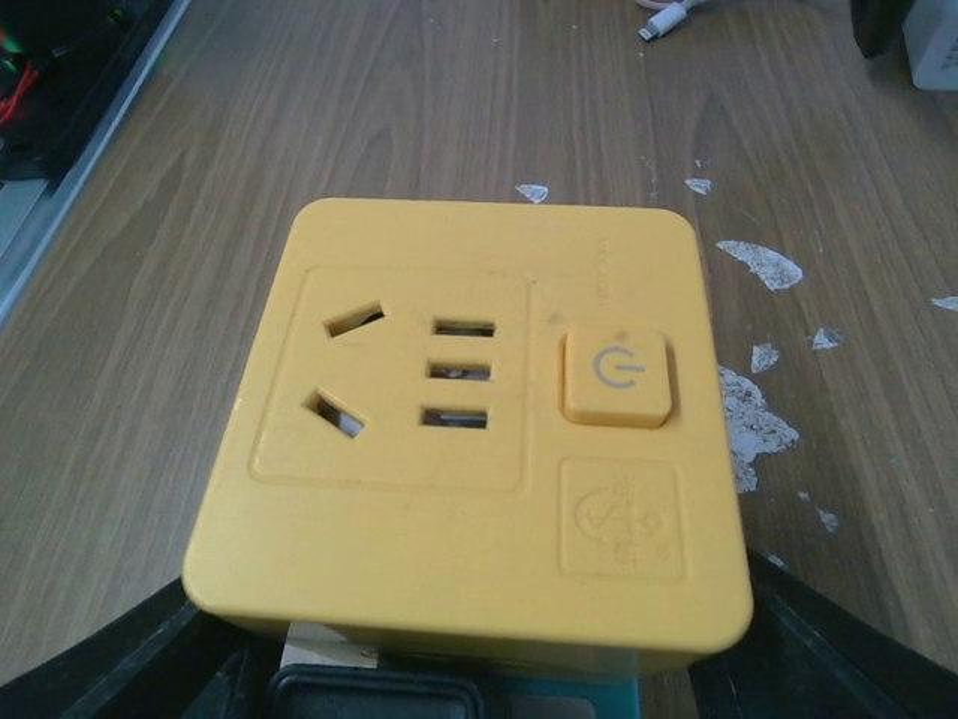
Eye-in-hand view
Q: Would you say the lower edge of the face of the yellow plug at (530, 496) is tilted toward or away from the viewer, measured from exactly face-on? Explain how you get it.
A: Normal (right, down, forward): [-0.05, -0.52, -0.85]
Result: toward the viewer
